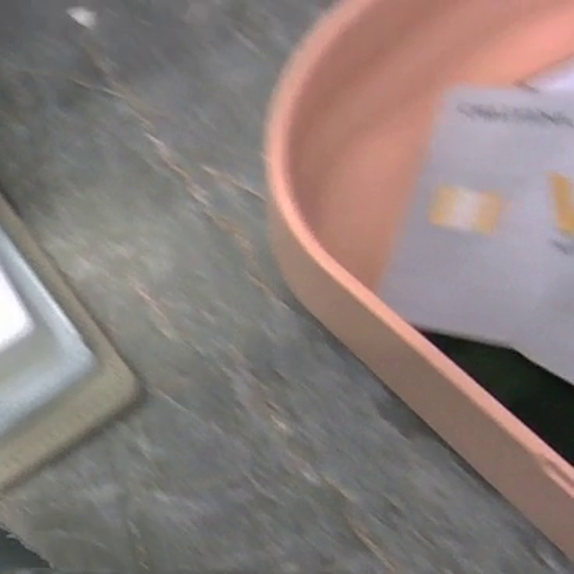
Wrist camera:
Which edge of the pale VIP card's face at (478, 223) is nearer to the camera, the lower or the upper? the lower edge
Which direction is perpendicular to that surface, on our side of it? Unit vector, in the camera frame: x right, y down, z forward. (0.06, -0.29, -0.95)
